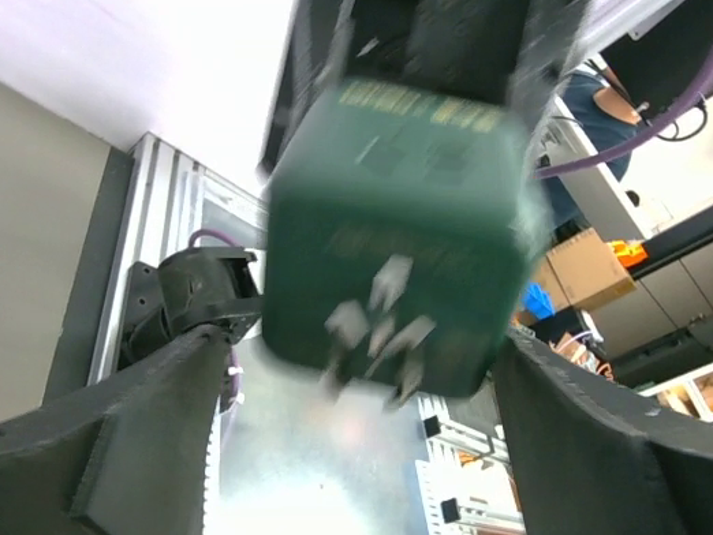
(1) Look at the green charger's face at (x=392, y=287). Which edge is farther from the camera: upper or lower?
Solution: Lower.
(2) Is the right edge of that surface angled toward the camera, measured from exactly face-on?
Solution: Yes.
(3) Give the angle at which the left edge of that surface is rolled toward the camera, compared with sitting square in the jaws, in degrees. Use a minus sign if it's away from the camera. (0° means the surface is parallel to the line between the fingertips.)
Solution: -10
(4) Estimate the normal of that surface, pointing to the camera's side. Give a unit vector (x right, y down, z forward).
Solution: x=-0.18, y=0.51, z=-0.84
